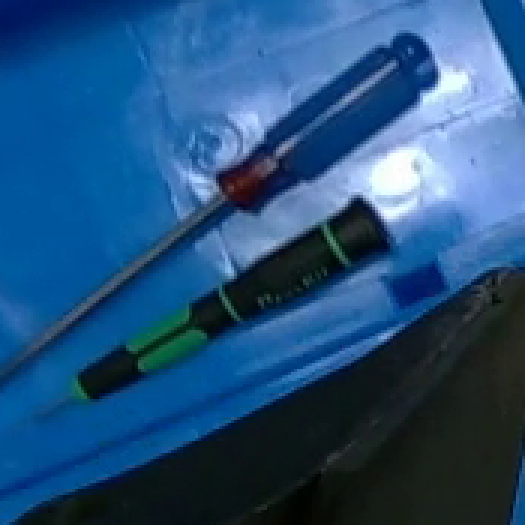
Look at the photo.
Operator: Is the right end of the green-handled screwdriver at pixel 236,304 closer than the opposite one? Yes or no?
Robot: Yes.
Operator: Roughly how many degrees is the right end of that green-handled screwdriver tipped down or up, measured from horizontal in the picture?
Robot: 30° up.
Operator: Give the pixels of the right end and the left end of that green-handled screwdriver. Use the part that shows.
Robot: 382,221 and 74,396
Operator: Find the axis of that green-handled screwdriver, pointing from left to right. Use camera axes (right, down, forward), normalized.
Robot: [0.84, -0.50, -0.19]
